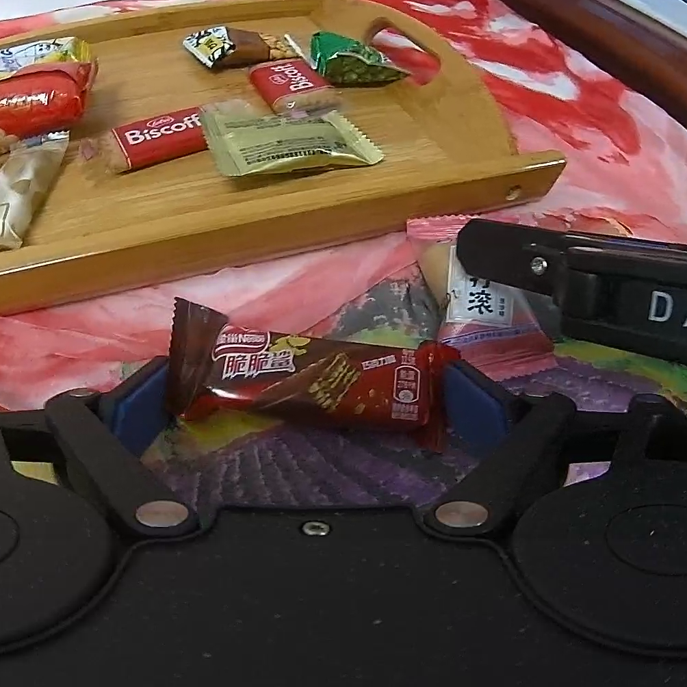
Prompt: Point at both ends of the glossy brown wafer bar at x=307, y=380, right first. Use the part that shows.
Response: x=448, y=396 and x=168, y=356

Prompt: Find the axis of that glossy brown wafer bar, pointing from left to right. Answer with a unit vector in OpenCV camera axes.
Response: [0.99, 0.13, 0.03]

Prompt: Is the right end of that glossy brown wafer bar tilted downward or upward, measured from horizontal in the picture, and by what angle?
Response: Down by 8 degrees.

